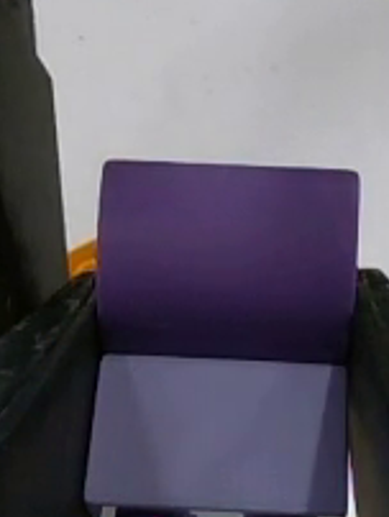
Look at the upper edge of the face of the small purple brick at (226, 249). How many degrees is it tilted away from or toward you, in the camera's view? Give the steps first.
Normal (right, down, forward): [-0.06, 0.04, -1.00]
Result: Toward by 2 degrees

